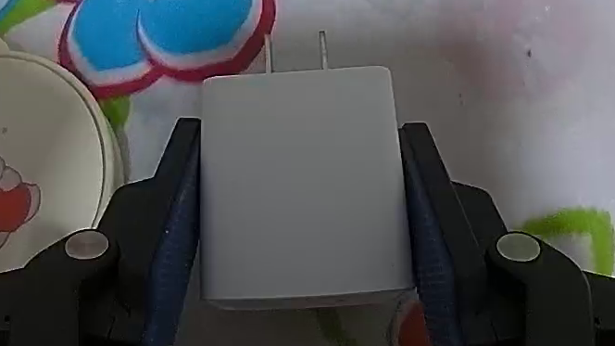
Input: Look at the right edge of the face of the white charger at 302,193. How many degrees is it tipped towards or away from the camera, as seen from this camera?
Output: towards the camera by 2 degrees
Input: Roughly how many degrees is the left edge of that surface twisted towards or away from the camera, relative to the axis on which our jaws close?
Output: away from the camera by 2 degrees
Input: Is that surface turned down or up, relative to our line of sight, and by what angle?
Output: up by 15 degrees
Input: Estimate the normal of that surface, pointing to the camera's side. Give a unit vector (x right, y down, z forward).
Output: (-0.03, -0.29, -0.96)
